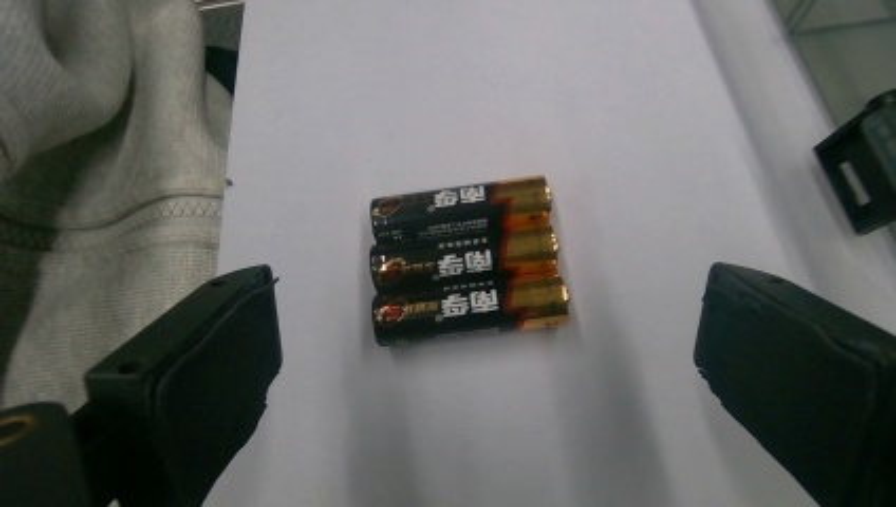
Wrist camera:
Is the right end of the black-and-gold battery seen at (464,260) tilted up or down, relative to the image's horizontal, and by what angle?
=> 8 deg up
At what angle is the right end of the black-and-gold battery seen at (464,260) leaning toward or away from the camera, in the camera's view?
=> 2 deg away
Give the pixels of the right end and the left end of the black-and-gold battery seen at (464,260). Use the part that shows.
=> (557,246) and (372,274)
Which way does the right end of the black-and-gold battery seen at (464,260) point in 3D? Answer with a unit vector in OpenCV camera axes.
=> (0.99, -0.14, 0.00)
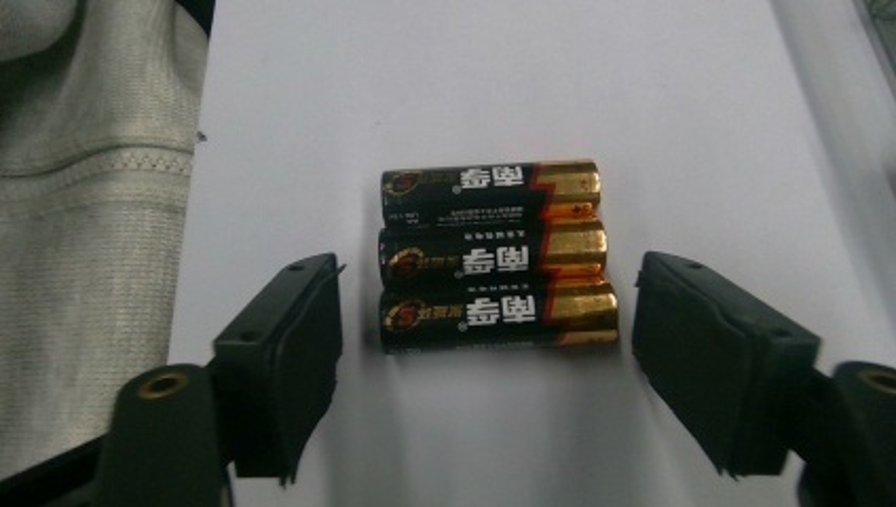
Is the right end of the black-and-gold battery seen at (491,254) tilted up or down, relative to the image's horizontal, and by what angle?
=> 3 deg up
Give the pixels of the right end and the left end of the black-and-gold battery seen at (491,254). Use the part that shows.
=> (606,248) and (380,259)
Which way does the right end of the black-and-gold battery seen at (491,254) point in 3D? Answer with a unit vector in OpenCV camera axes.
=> (1.00, -0.05, 0.06)
